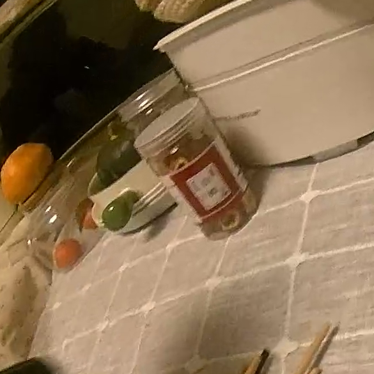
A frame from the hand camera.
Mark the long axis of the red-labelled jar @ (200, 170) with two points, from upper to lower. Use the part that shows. (162, 114) and (239, 228)
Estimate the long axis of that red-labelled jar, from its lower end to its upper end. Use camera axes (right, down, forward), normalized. (-0.57, -0.74, -0.35)
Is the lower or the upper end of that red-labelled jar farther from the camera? The lower end
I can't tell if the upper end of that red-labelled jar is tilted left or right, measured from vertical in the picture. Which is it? Left
